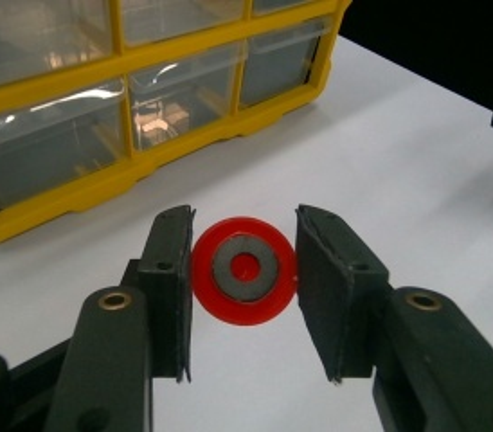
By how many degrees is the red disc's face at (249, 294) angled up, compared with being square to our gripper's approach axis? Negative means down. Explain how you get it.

Normal (right, down, forward): x=0.09, y=-0.09, z=-0.99
Fingers: x=-0.10, y=-0.30, z=0.95
Result: 23

